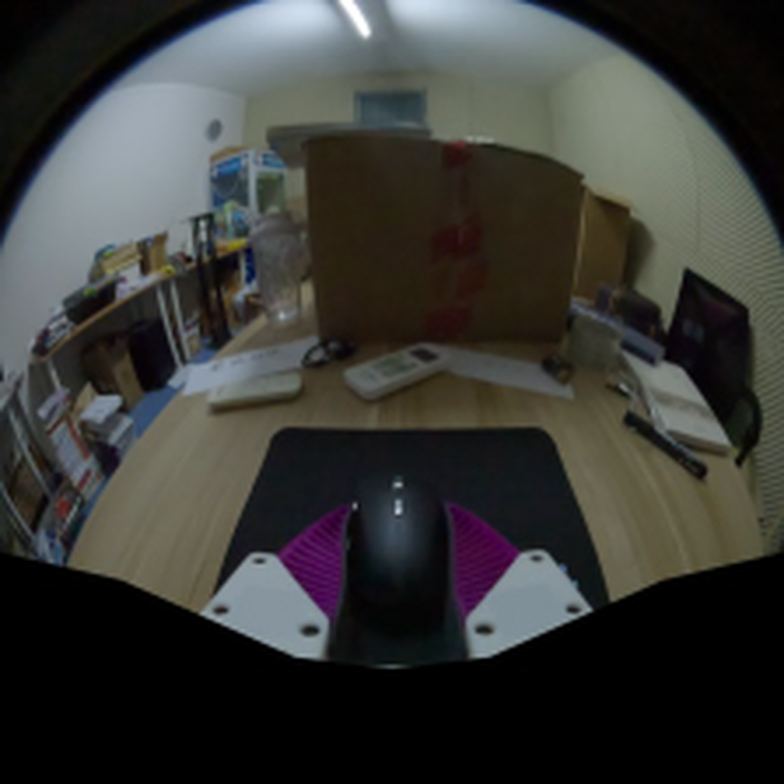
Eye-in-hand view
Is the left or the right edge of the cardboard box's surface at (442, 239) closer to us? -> Left
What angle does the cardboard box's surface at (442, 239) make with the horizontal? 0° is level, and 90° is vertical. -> 89 degrees
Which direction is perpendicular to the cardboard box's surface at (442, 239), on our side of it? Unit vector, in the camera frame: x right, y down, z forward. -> [0.09, 0.55, -0.83]
